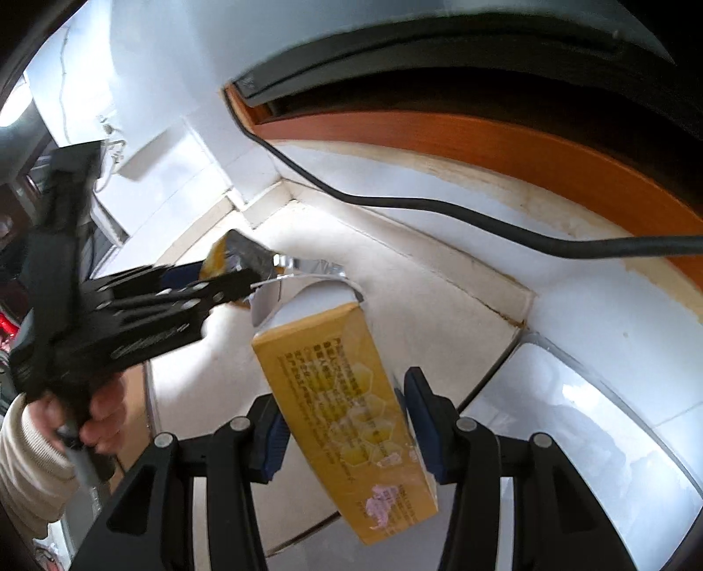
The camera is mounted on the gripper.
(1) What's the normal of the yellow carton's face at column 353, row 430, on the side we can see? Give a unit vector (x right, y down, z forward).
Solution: [0.11, -0.02, -0.99]
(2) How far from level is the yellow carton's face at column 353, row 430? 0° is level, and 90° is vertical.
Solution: 46°
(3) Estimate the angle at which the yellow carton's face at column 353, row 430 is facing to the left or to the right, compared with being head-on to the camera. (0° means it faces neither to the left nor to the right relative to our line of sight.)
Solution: 8° right
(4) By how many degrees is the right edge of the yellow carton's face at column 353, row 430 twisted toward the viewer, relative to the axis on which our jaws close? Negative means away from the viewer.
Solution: -6
